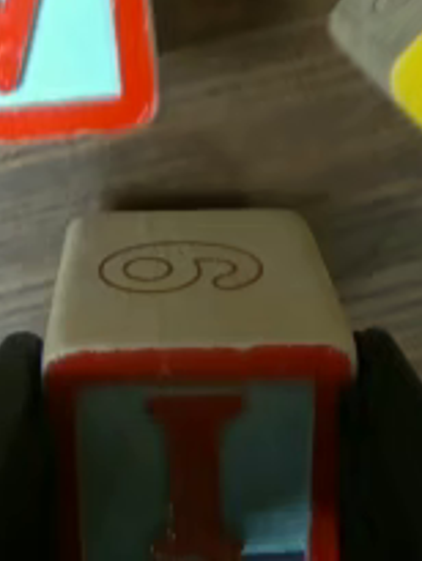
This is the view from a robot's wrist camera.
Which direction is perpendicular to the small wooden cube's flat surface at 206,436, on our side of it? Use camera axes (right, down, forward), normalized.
[0.05, 0.40, -0.92]
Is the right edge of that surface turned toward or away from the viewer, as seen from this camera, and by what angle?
3° away from the viewer
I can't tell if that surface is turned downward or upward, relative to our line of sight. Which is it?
Downward
